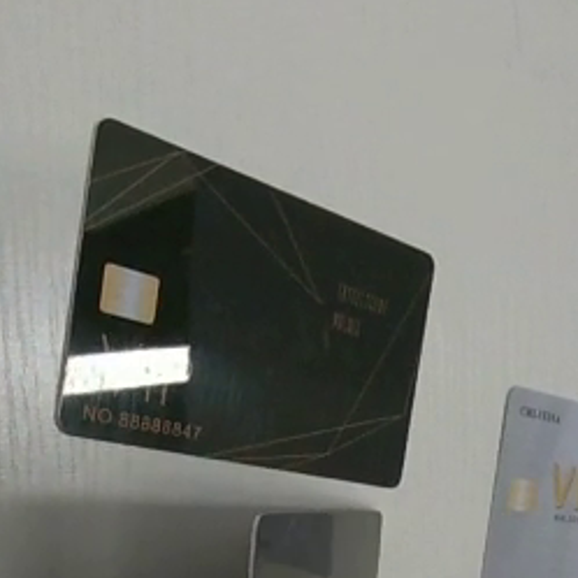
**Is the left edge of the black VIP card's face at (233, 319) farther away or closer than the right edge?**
Closer.

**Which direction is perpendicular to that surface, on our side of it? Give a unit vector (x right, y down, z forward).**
(0.63, -0.06, -0.77)

